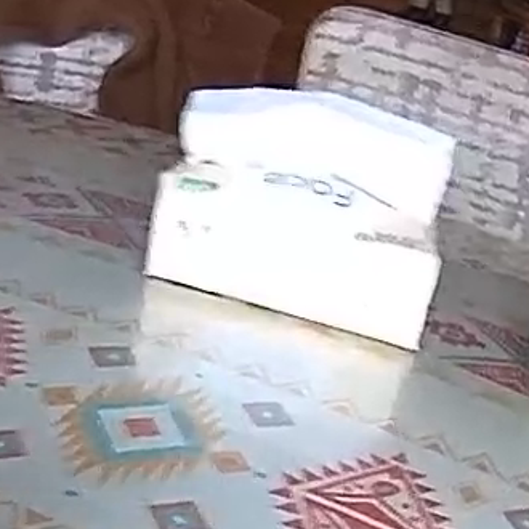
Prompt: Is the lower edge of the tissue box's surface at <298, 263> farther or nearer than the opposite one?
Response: farther

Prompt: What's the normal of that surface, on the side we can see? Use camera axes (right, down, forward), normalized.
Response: [-0.13, 0.26, -0.96]

